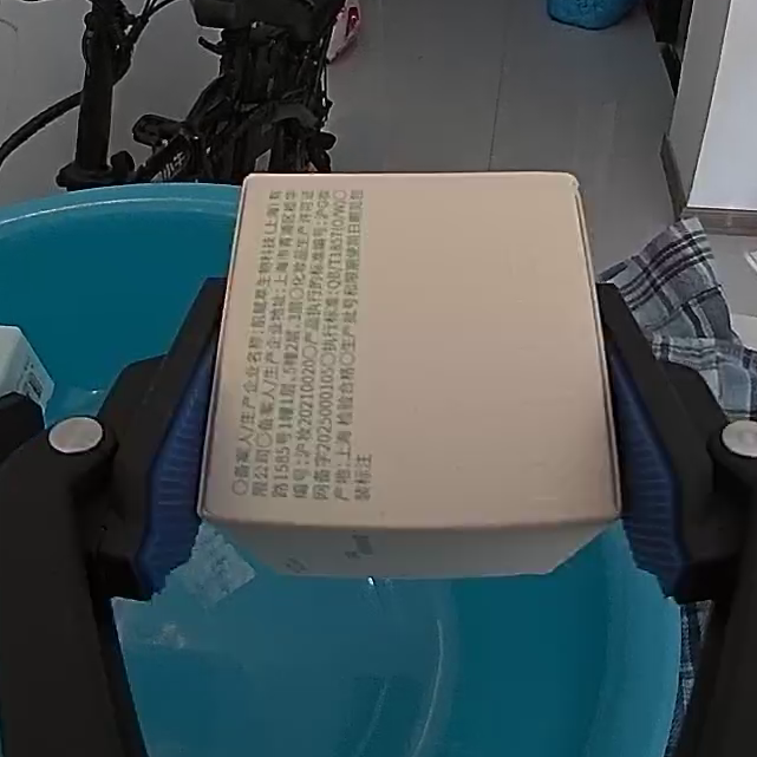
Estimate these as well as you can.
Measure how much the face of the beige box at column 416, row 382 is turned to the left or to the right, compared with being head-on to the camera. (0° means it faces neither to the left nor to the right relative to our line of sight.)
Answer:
0 deg
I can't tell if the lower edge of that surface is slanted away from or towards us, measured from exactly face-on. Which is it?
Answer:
Towards us
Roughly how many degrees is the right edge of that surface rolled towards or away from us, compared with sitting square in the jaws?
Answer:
1 deg towards us
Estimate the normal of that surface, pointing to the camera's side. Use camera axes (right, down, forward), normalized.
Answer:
[-0.05, -0.34, -0.94]
